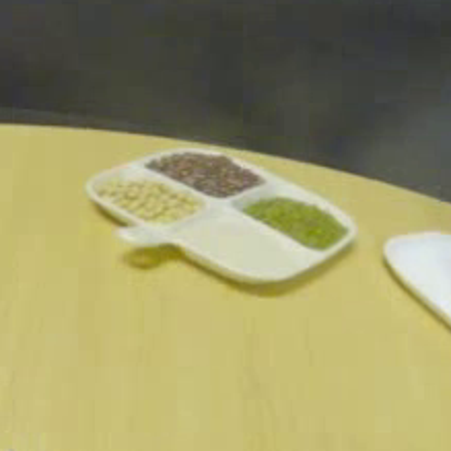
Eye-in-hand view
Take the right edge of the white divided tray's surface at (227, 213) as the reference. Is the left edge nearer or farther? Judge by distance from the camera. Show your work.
Normal (right, down, forward): (0.20, -0.83, -0.52)
Result: Nearer.
